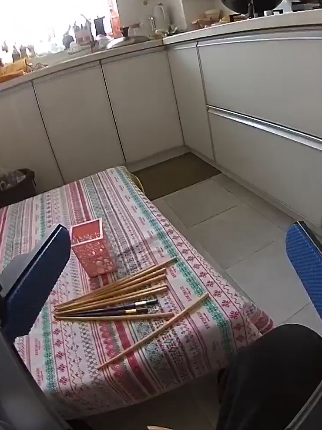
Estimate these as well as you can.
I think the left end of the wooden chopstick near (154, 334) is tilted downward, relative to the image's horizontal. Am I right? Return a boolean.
true

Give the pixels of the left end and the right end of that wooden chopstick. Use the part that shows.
(97, 368) and (208, 294)

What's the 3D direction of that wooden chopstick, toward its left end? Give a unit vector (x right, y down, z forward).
x=-0.80, y=0.47, z=-0.38

